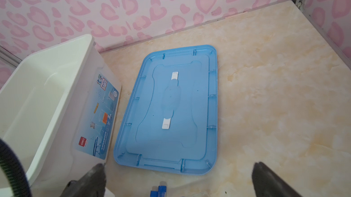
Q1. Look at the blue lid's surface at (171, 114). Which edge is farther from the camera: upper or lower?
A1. Upper

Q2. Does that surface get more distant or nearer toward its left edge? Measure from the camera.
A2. More distant

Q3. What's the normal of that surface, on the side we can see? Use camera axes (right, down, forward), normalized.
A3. (-0.31, -0.49, -0.81)

